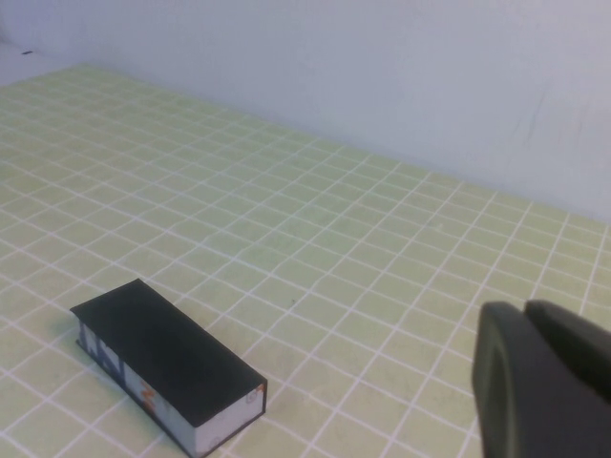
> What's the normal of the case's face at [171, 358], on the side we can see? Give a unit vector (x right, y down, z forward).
(0.04, -0.86, -0.51)
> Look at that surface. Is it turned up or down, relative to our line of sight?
Up.
